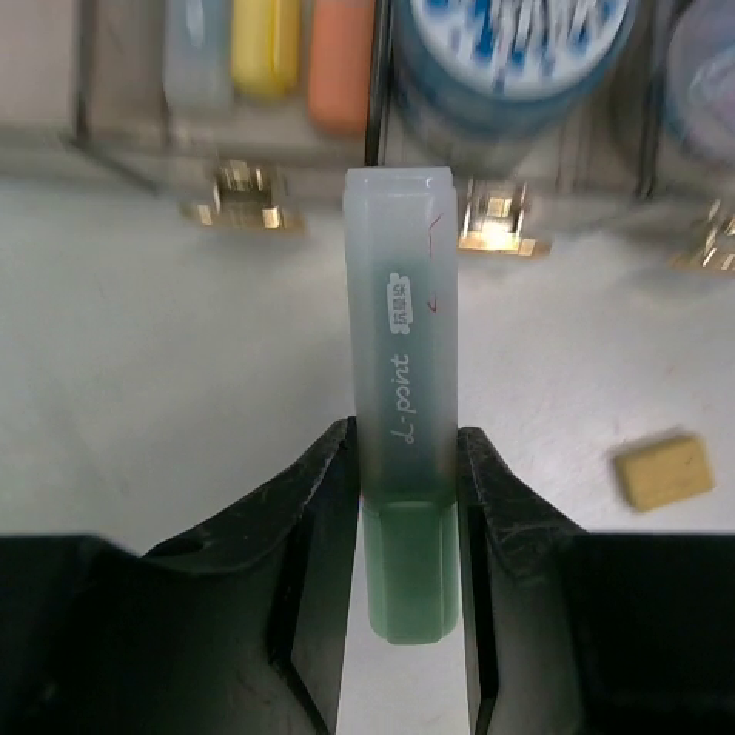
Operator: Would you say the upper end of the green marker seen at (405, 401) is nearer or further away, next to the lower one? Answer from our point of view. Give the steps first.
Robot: Ends: upper (396, 168); lower (413, 643)
Axis, lower to upper (right, down, forward): [-0.05, -0.96, -0.28]
Result: nearer
